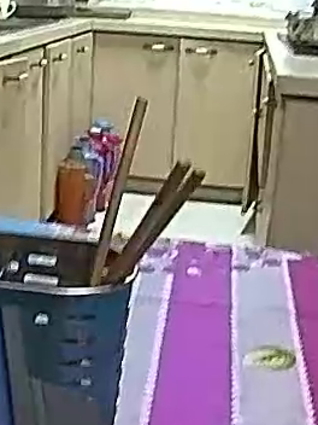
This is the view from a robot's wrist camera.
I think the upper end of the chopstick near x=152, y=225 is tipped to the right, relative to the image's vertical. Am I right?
yep
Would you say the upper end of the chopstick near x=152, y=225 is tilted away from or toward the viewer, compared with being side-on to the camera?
toward
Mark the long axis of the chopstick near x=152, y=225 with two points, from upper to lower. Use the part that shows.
x=193, y=165 and x=110, y=284
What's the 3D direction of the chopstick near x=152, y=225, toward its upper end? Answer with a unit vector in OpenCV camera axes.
x=0.48, y=-0.69, z=-0.54
